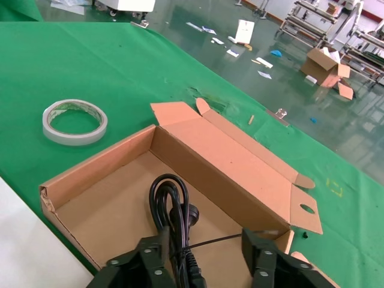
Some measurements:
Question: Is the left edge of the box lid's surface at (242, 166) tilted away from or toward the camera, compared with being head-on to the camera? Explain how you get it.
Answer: Normal (right, down, forward): (0.50, -0.79, -0.36)
Result: Toward

